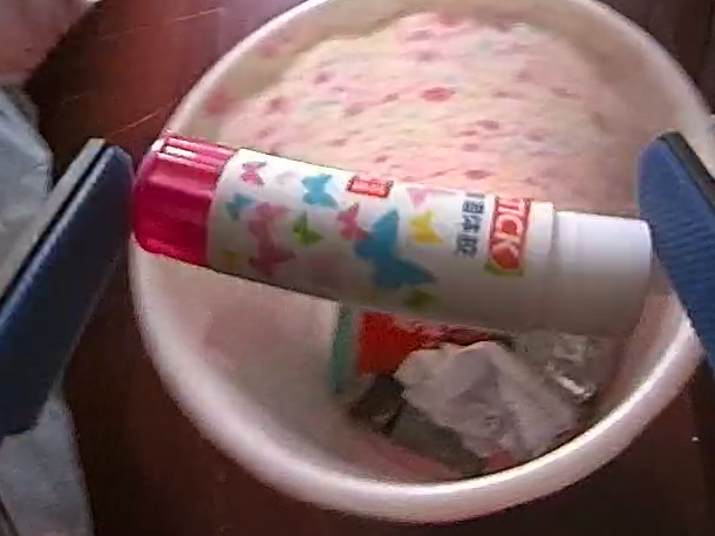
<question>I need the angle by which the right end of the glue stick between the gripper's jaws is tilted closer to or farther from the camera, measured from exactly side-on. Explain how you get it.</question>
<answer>Ends: right (654, 291); left (136, 180)
Axis, left to right (right, down, forward): x=0.96, y=0.23, z=-0.14
Result: 7° closer.</answer>
